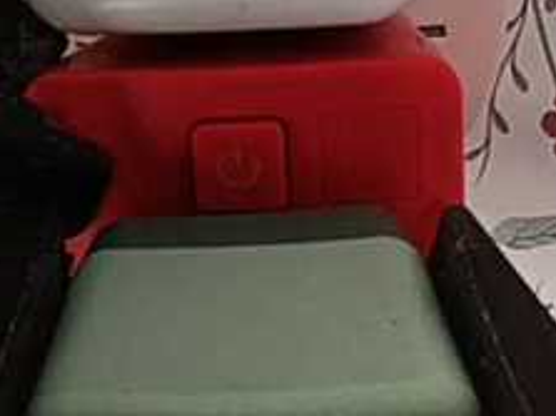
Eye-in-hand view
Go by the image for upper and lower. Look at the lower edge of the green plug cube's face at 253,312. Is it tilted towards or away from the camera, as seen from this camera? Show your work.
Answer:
Normal (right, down, forward): x=-0.06, y=-0.89, z=-0.45
Result: Towards the camera.
